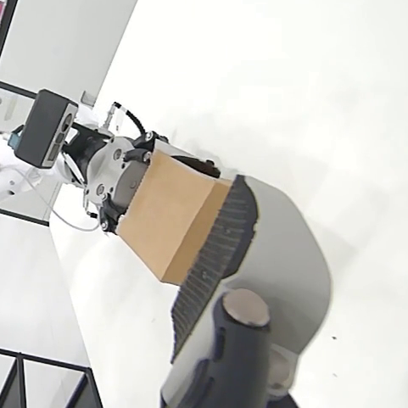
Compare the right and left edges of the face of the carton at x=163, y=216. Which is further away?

Left.

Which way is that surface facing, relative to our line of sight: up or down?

Up.

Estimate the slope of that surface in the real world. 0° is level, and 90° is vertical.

7°.

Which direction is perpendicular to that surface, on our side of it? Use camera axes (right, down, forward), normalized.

x=-0.71, y=-0.27, z=-0.65

